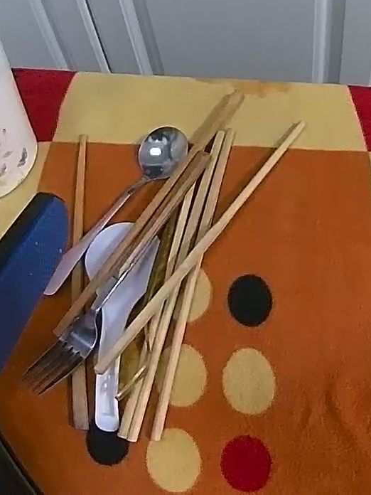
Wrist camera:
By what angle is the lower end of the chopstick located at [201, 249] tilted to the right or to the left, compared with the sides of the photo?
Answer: 40° left
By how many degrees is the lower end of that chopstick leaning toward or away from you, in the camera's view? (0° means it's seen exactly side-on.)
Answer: 19° toward
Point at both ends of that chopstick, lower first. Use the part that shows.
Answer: [95, 370] and [301, 121]
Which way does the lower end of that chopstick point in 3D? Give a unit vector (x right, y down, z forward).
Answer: x=-0.62, y=0.74, z=-0.26
